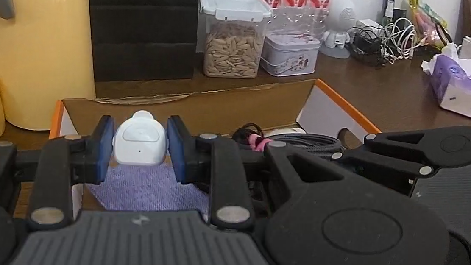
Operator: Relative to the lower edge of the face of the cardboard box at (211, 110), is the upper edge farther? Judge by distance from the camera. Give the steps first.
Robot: Normal (right, down, forward): [0.37, 0.59, -0.71]
Result: No
